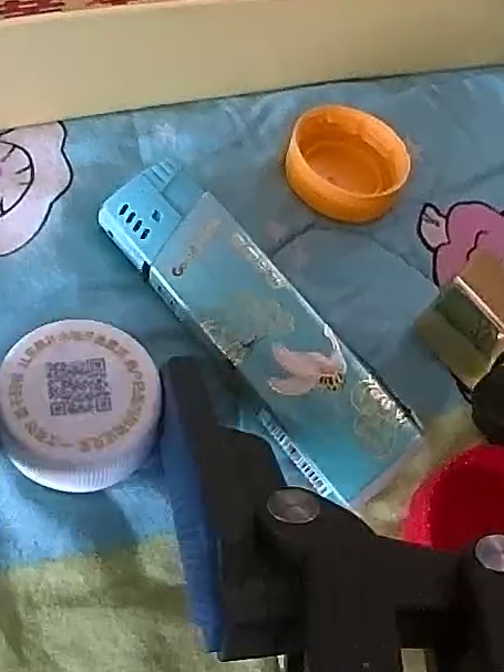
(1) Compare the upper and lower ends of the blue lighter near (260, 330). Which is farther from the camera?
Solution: upper
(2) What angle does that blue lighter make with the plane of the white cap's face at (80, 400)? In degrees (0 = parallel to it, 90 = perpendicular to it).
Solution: 0 degrees
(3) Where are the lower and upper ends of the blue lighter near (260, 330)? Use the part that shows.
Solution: (389, 479) and (127, 181)
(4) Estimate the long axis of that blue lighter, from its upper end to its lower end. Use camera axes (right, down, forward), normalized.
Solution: (0.64, 0.73, -0.24)
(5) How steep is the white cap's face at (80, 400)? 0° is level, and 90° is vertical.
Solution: 1 degree
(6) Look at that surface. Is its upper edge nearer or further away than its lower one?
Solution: further away
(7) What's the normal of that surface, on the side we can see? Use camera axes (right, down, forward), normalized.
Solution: (0.23, -0.47, -0.85)
